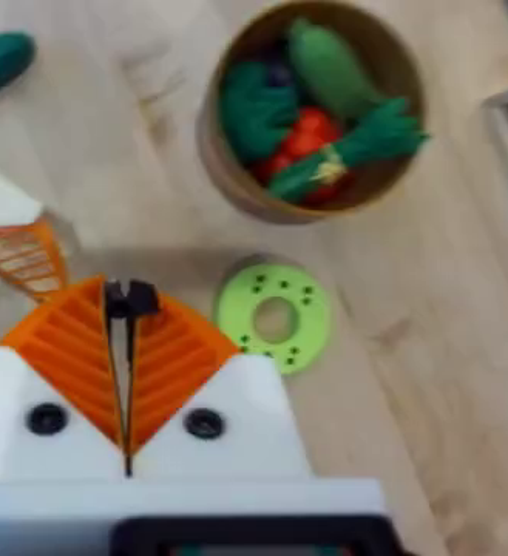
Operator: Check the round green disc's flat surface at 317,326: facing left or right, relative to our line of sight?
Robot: Right.
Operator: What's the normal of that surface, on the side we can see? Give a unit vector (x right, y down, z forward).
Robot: x=0.26, y=0.04, z=-0.97
